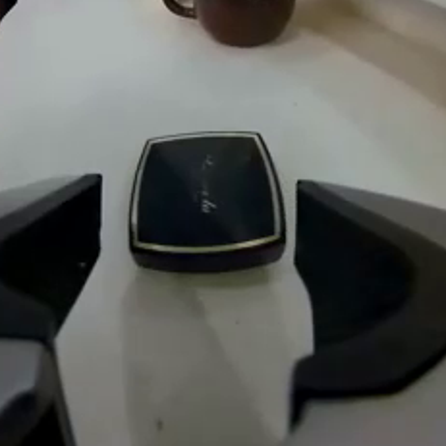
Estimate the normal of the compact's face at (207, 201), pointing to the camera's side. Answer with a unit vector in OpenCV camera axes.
x=-0.02, y=-0.45, z=-0.89

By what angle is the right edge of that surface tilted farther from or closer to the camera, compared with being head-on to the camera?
3 degrees closer to the camera

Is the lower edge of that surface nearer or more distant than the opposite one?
nearer

